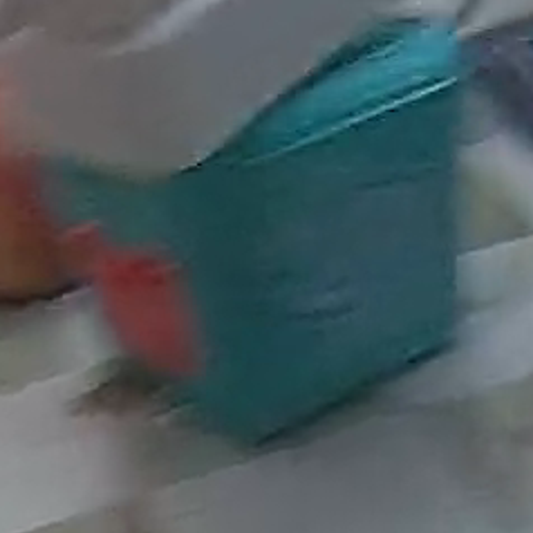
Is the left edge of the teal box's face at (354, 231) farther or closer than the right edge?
closer
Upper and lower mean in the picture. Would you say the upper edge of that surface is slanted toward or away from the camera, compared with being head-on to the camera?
toward
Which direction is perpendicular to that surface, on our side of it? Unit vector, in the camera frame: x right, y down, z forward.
[0.63, 0.38, -0.68]
